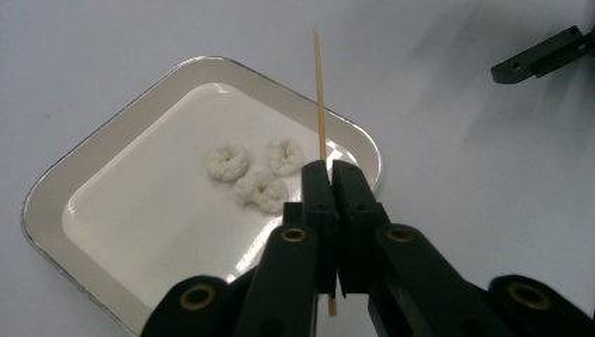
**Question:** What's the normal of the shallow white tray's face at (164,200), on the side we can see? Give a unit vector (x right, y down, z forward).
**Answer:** [0.03, -0.48, -0.87]

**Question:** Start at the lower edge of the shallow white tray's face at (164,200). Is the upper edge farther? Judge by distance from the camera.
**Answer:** yes

